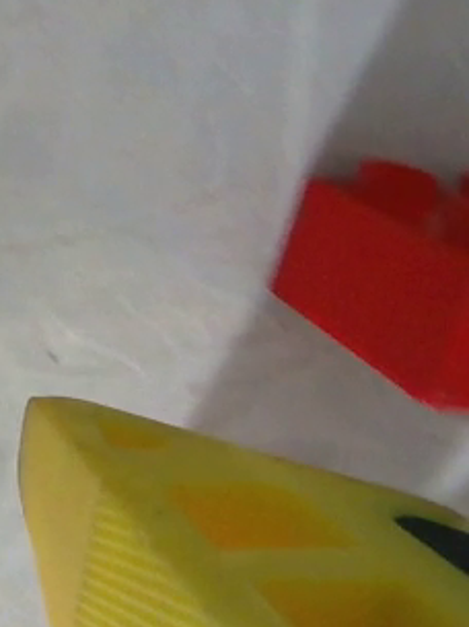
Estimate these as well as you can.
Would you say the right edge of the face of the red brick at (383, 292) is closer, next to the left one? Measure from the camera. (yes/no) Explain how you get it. Normal (right, down, forward): [-0.84, -0.03, -0.54]
Result: Yes
